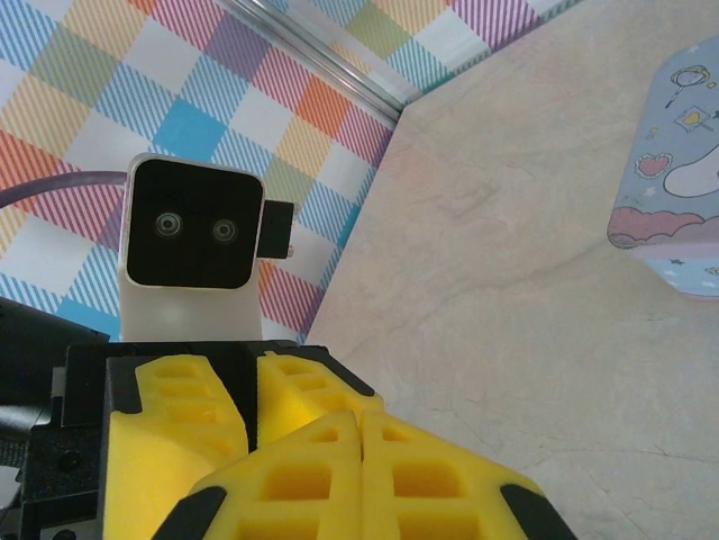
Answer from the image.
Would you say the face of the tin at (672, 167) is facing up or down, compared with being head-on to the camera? Up.
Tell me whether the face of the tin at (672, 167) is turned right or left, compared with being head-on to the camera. Left.
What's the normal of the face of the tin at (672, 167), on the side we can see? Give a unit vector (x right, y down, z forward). (-0.80, -0.42, -0.43)
